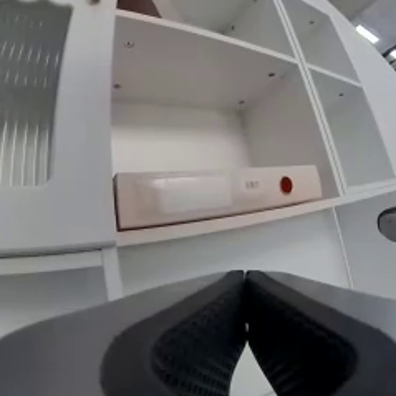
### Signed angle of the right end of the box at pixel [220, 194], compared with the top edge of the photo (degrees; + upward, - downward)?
6

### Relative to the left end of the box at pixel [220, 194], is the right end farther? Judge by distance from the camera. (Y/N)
Y

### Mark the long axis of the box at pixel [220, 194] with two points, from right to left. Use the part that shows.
[321, 182] and [116, 204]

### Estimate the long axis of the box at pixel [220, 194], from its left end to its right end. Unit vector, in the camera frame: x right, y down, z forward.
[0.90, -0.09, 0.42]

